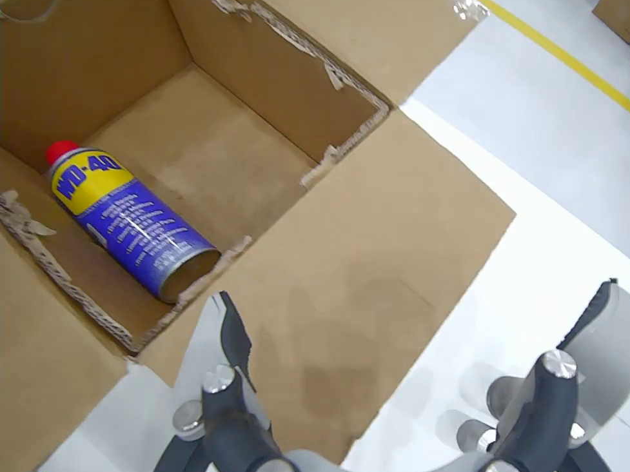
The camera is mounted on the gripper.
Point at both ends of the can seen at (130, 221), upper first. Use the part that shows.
(55, 143) and (196, 284)
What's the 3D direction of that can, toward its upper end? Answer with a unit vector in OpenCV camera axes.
[-0.71, -0.65, 0.27]
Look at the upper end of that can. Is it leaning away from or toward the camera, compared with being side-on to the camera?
Away from the camera.
